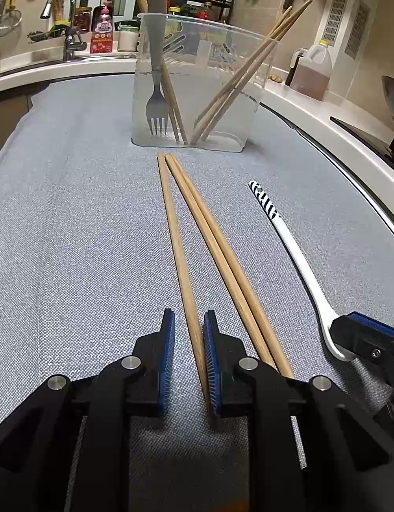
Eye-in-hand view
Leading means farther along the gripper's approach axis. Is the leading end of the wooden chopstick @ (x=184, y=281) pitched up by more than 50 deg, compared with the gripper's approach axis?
no
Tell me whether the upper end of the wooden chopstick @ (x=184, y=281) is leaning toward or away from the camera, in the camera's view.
away from the camera
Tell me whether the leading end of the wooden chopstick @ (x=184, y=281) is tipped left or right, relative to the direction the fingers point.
left
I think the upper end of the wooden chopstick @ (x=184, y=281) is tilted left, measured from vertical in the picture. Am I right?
yes
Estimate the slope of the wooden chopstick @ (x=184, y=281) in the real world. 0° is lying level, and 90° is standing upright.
1 deg
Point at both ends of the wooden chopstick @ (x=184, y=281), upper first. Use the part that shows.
(x=159, y=152) and (x=211, y=410)
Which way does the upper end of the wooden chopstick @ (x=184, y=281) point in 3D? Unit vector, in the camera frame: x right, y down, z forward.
[-0.20, -0.78, 0.60]
